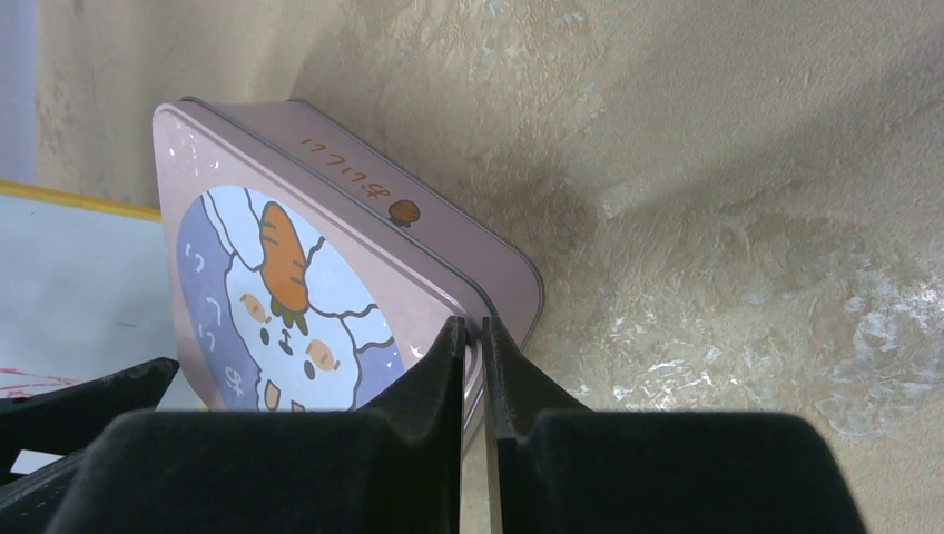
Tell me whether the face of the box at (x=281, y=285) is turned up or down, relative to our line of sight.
down
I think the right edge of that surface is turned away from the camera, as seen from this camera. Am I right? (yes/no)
no
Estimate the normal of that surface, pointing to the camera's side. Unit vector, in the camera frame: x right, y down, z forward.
(-0.54, 0.35, -0.76)
